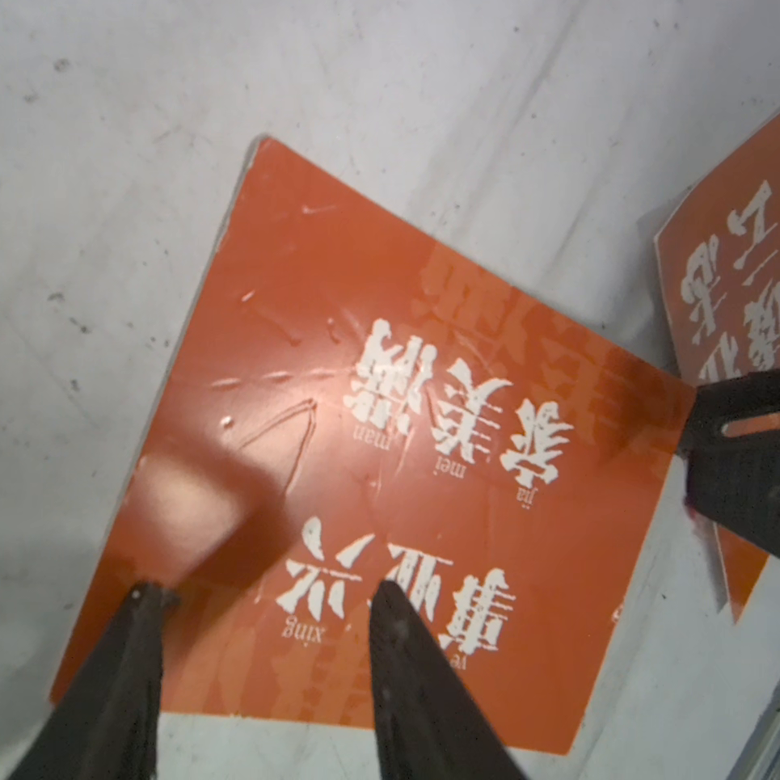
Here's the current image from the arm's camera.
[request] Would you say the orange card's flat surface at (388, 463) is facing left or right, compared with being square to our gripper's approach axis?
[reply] right
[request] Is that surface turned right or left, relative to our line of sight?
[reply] right
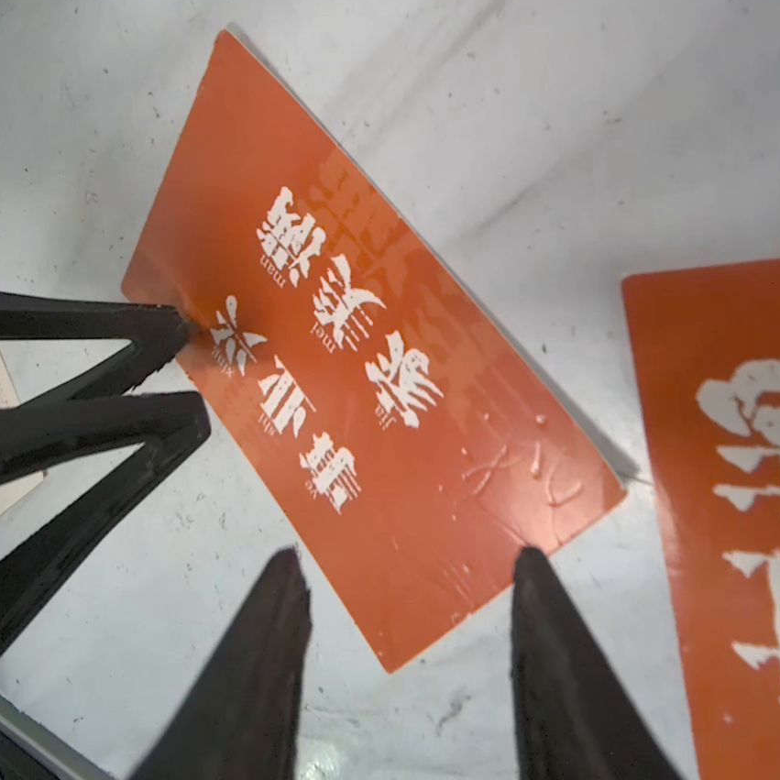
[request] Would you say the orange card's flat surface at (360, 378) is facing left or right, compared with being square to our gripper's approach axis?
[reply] left
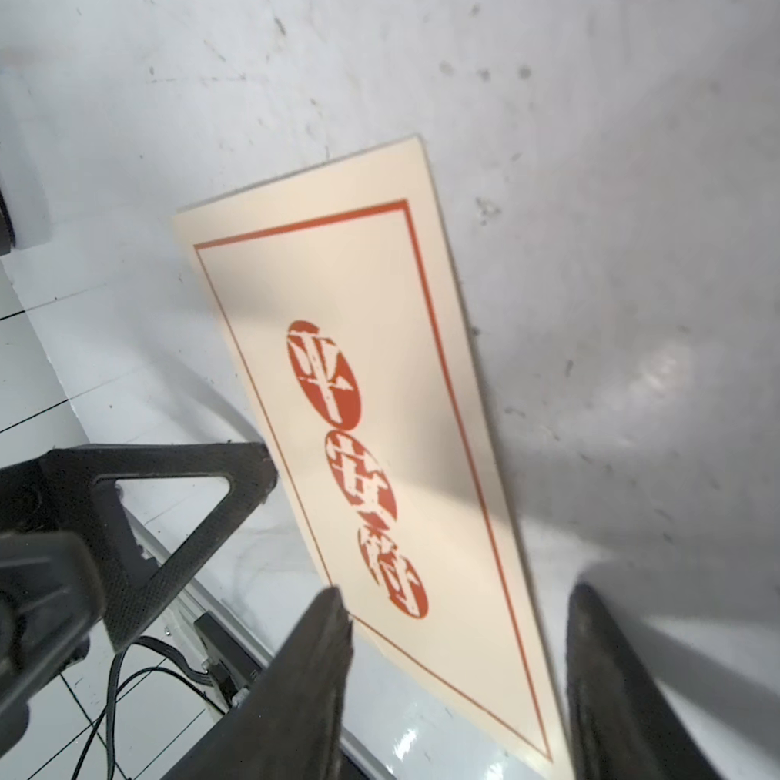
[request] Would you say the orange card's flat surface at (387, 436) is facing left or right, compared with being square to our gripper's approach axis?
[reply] left
